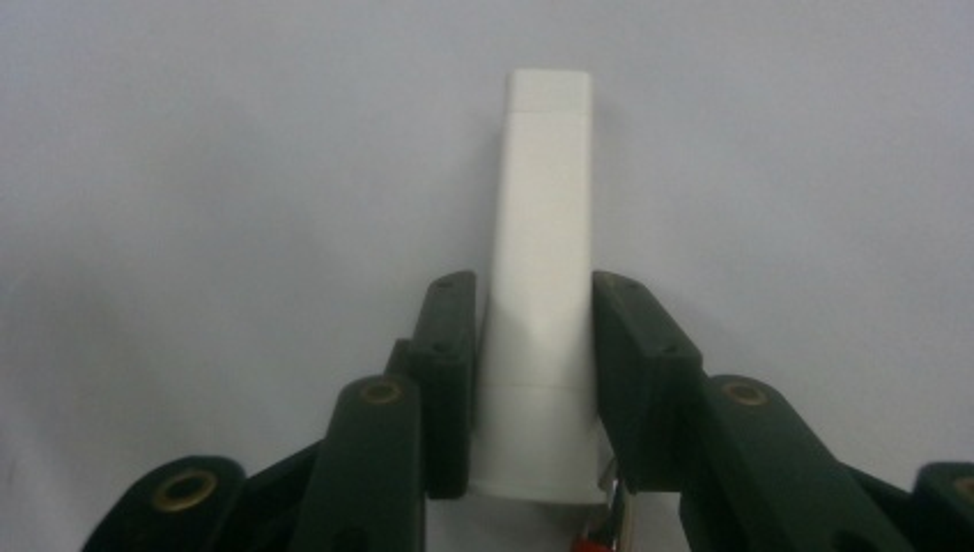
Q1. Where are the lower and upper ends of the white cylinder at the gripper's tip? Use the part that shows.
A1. (530, 501) and (549, 69)

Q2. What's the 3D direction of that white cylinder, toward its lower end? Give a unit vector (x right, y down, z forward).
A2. (-0.07, 0.96, -0.26)

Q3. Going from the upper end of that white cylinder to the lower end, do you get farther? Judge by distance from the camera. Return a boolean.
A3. False

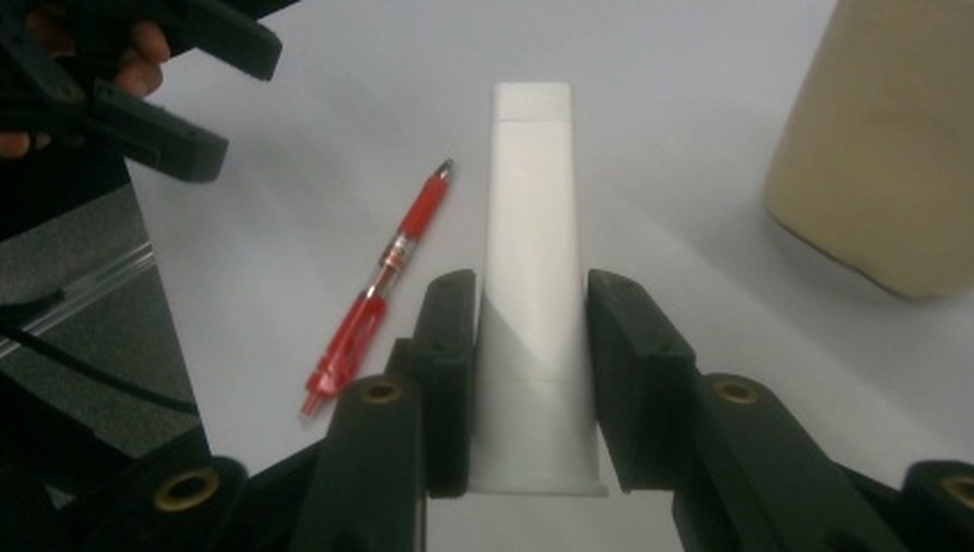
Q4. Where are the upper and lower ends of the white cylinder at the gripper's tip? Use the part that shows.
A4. (527, 82) and (538, 493)

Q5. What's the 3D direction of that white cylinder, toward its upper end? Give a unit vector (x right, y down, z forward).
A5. (0.01, -0.93, 0.38)

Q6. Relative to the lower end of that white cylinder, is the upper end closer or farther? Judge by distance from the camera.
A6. Farther

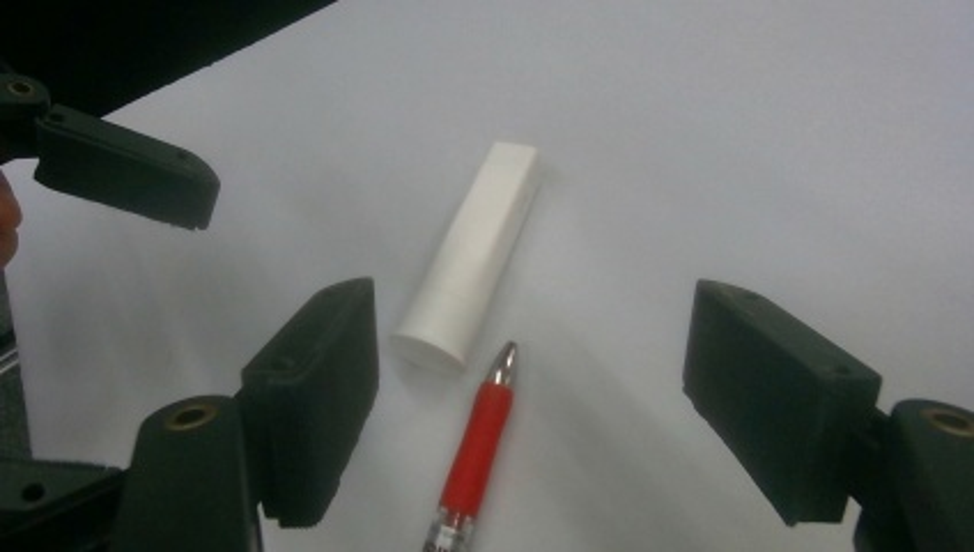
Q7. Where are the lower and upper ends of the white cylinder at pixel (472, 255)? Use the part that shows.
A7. (423, 367) and (523, 143)

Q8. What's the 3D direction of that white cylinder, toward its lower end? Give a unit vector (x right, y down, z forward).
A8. (-0.34, 0.81, -0.47)

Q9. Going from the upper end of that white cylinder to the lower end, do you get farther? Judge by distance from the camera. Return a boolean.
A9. False

